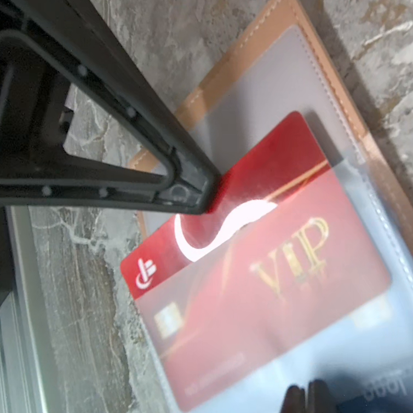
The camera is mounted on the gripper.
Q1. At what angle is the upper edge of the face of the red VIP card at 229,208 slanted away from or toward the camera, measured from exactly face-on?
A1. 7 degrees away

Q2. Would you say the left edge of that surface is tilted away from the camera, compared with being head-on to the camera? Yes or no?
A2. yes

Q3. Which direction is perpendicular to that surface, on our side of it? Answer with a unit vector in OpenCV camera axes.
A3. (-0.71, -0.10, -0.70)

